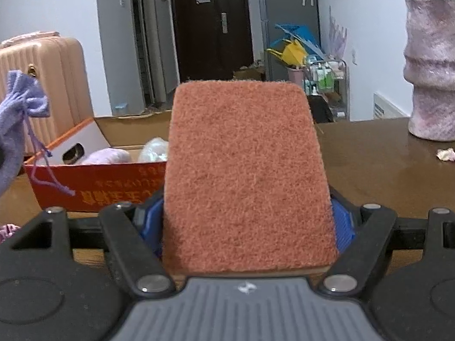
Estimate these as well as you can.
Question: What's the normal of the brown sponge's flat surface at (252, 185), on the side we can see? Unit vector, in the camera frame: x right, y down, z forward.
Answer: (0.03, -0.48, -0.88)

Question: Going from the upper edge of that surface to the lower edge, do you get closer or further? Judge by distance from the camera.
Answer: closer

